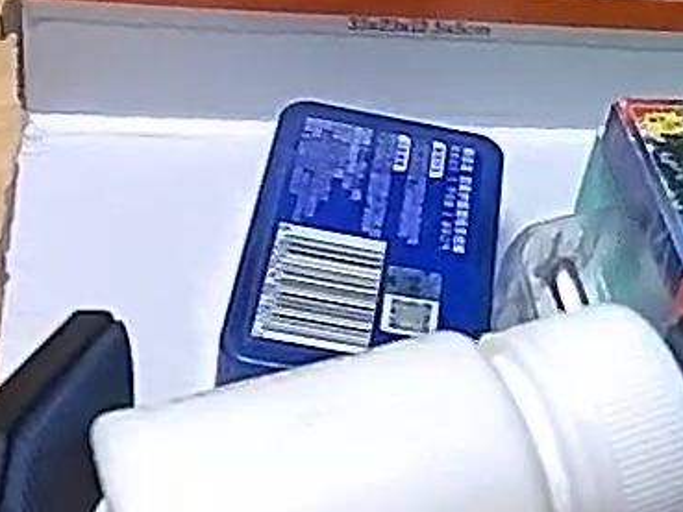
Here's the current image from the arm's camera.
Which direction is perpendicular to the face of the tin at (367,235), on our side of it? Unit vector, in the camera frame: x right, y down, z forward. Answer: (0.15, -0.72, -0.68)
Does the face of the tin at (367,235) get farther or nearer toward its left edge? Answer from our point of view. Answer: nearer
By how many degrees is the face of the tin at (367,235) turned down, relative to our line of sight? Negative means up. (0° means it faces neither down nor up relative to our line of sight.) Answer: -47
